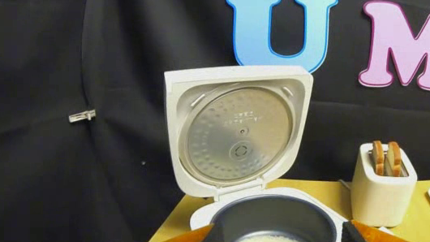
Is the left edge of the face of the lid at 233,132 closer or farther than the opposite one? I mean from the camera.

Closer

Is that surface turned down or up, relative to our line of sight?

Down

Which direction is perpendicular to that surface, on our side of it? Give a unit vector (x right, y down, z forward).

(0.32, 0.46, -0.83)

